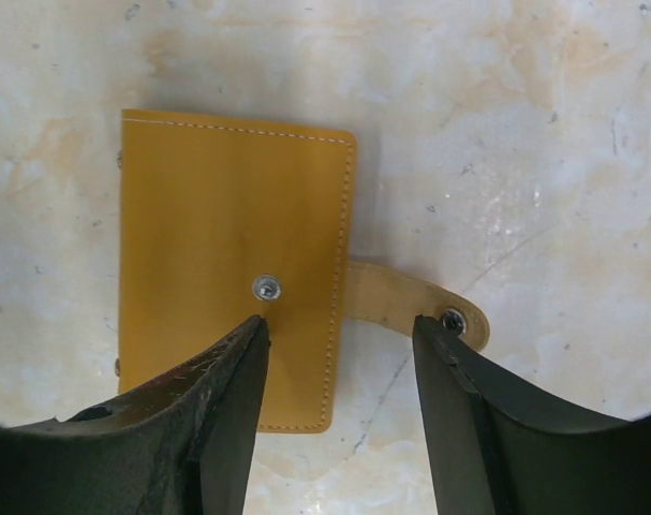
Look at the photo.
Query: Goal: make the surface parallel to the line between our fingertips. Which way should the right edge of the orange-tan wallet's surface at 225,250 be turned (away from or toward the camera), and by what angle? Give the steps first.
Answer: Normal (right, down, forward): x=-0.01, y=0.20, z=-0.98
Line between the fingertips: x=1.00, y=0.01, z=-0.05
Result: Turn it 3 deg toward the camera.
